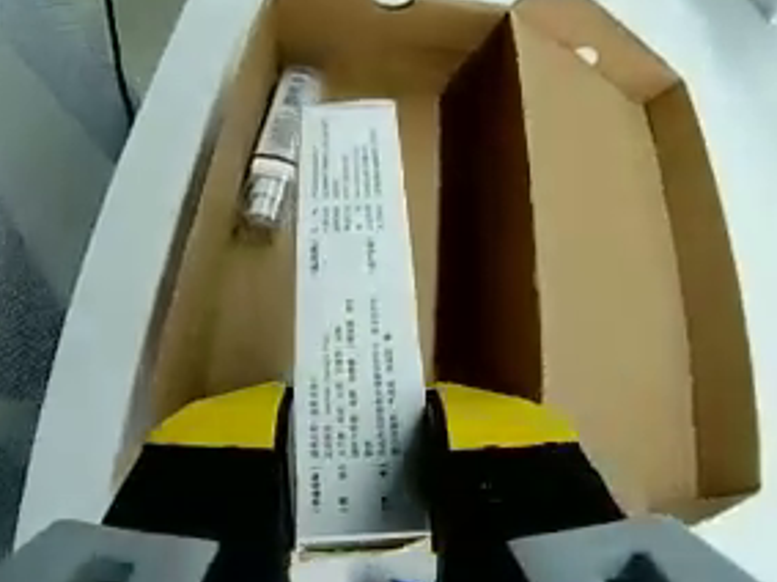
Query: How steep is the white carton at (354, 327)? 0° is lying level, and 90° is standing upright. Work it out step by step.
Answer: Ends: upper (347, 103); lower (362, 547)
Axis, lower to upper (right, down, forward): (-0.06, -0.87, 0.49)
Up: (0.12, -0.38, -0.92)
Result: 8°.
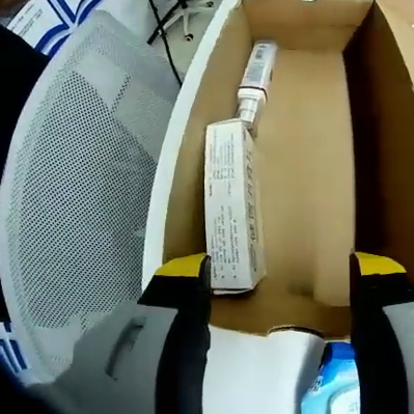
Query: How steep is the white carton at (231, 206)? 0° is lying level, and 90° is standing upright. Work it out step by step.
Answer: Ends: upper (229, 119); lower (238, 292)
Axis, lower to upper (right, down, forward): (-0.01, -0.99, 0.15)
Up: (-0.40, -0.16, -0.90)
Result: 2°.
